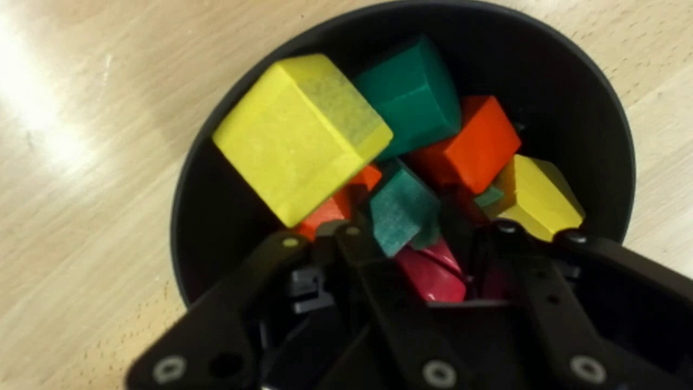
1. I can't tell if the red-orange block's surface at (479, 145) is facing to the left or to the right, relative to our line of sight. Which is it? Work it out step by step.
Normal (right, down, forward): [0.38, 0.08, -0.92]
Result: Right.
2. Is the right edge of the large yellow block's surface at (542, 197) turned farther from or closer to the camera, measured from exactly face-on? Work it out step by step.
Normal (right, down, forward): [0.50, -0.44, -0.74]
Result: Farther.
